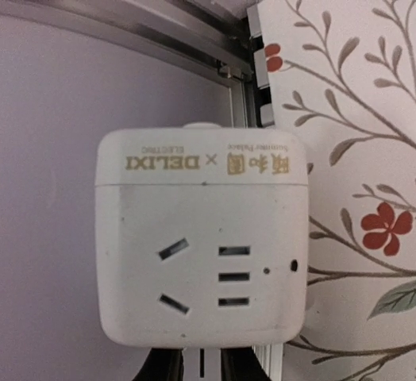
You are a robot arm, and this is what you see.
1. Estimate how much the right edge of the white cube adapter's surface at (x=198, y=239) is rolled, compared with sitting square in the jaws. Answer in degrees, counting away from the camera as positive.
0
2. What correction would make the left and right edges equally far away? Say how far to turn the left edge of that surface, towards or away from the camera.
0 degrees
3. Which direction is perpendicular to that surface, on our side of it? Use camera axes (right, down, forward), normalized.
x=0.03, y=-0.04, z=-1.00
